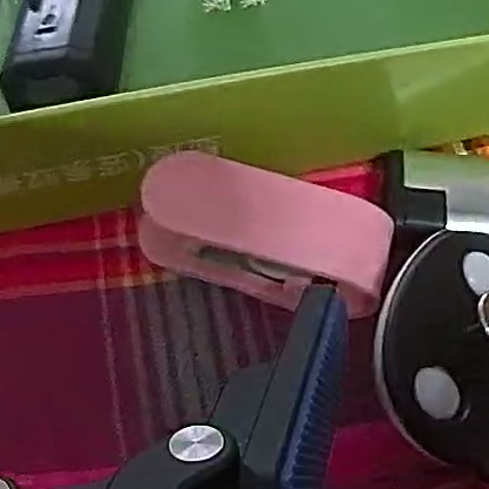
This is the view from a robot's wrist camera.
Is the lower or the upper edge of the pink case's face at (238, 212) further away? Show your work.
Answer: Normal (right, down, forward): [0.07, -0.38, -0.92]
Result: The upper edge.
